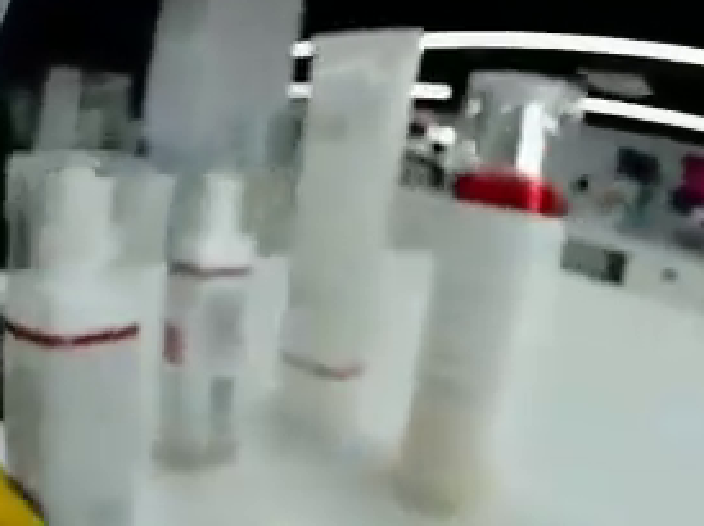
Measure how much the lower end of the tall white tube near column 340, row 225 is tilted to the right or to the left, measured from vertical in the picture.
left by 7 deg
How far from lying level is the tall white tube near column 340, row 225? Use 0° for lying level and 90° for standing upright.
88 deg
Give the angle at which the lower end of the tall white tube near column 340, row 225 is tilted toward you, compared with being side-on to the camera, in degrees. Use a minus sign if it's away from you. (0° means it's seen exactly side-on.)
-9
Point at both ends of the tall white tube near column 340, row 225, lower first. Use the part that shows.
column 315, row 428 and column 366, row 23
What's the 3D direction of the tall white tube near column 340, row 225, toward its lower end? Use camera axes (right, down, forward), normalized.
(-0.13, 0.97, 0.20)
